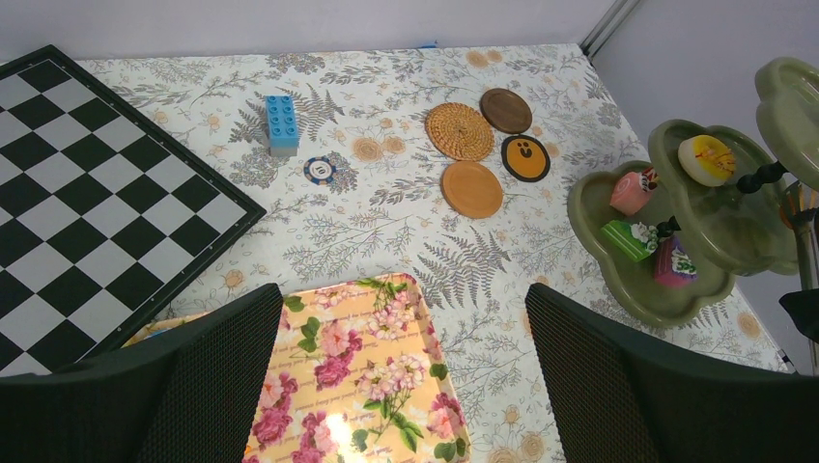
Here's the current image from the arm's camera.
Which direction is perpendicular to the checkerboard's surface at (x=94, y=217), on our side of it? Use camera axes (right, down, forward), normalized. (0.28, -0.43, -0.86)
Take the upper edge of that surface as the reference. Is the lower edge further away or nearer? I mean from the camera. Nearer
